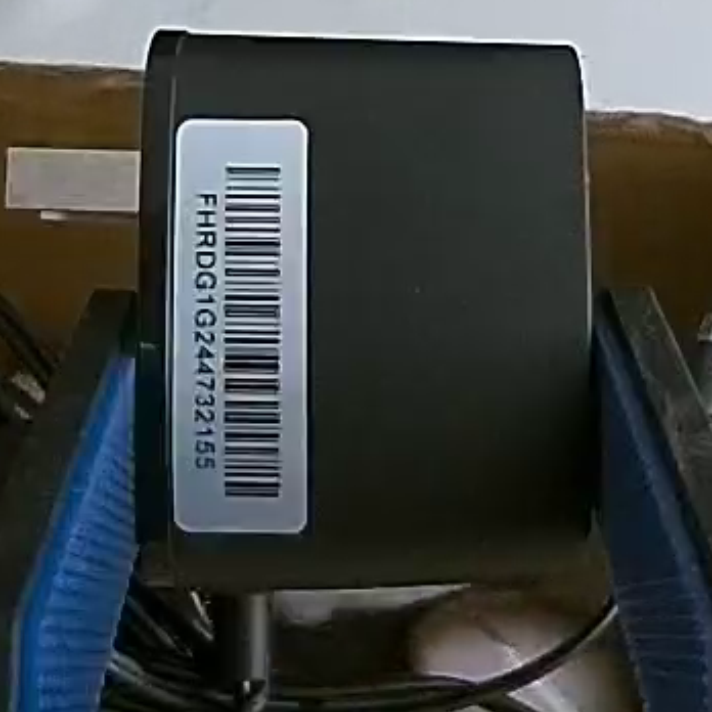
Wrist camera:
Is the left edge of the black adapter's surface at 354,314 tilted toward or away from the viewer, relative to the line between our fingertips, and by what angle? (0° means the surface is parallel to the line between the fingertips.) Toward the viewer by 2°.
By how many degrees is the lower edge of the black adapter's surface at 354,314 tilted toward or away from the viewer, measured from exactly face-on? Toward the viewer by 8°.
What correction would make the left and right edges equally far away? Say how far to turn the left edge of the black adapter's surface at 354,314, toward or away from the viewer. Turn it away from the viewer by 2°.
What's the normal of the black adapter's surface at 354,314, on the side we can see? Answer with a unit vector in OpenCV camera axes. [0.04, -0.11, -0.99]
